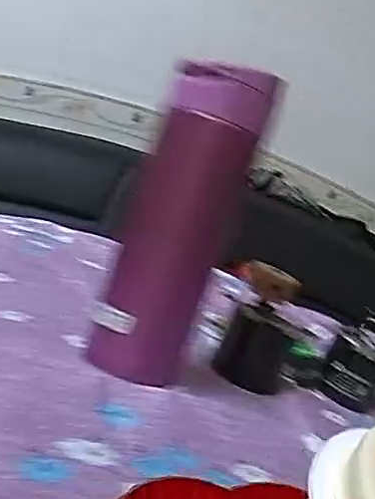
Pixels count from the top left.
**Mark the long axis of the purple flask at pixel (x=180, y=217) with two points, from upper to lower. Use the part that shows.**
(x=239, y=63) and (x=120, y=377)

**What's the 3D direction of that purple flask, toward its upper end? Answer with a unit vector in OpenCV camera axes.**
x=0.36, y=-0.93, z=-0.04

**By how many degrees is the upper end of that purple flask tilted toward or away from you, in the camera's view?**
0 degrees

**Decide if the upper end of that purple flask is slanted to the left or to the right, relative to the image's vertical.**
to the right

